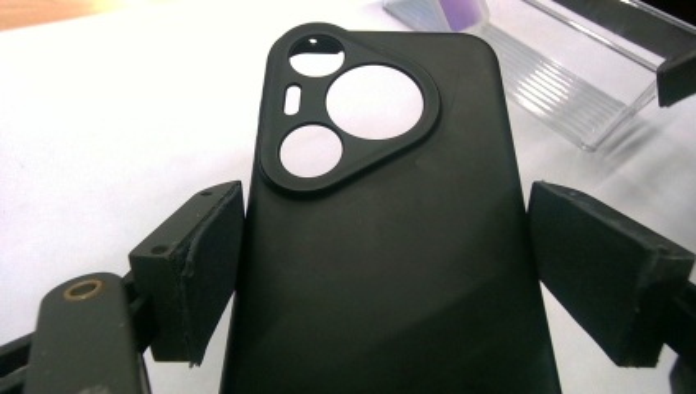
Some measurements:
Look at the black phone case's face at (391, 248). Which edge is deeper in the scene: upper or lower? Upper
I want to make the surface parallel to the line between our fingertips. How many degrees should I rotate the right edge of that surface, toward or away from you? 0°
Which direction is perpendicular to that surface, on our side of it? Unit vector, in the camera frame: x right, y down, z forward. x=0.00, y=-0.42, z=-0.91
